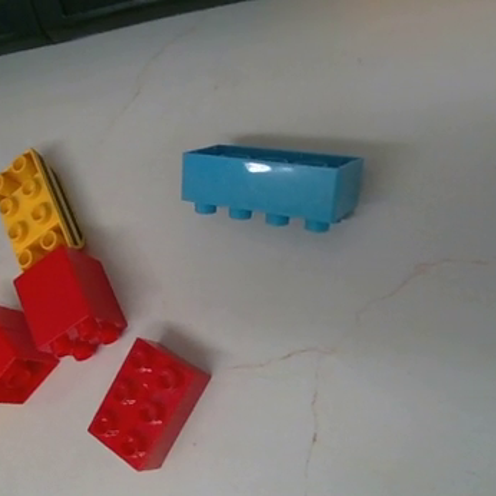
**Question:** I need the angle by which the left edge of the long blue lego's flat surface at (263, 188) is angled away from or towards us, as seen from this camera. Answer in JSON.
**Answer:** {"direction": "away", "degrees": 24}

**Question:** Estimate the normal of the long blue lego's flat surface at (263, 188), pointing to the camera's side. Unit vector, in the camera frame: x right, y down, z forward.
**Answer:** x=-0.43, y=0.20, z=-0.88

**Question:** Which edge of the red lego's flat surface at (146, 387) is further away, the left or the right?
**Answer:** left

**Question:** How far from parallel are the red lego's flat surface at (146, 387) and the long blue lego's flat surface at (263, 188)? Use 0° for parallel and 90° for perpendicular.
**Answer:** 28°

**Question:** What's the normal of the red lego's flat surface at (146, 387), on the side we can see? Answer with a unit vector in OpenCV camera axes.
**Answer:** x=-0.32, y=-0.27, z=-0.90

